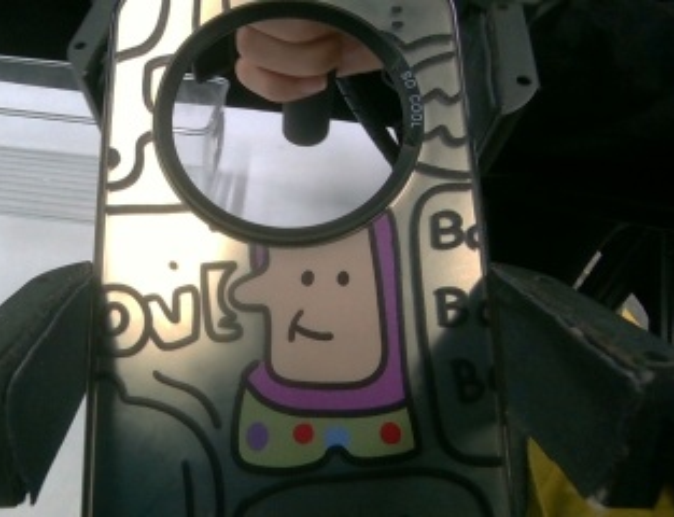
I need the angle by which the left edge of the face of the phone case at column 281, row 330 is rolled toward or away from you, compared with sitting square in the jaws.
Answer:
1° away
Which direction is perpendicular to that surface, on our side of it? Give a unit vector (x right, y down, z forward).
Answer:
(0.17, -0.23, -0.96)
